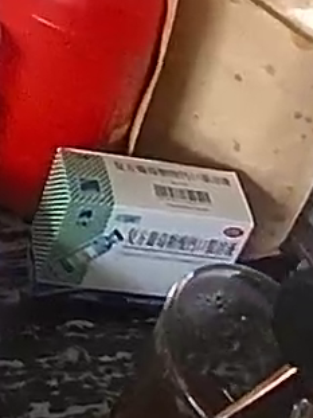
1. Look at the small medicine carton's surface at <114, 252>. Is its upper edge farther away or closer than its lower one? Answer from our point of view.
closer
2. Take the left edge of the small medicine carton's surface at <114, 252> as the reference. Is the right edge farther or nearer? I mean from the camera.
farther
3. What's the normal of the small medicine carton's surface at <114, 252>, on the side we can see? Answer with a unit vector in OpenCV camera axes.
x=0.18, y=0.67, z=-0.72
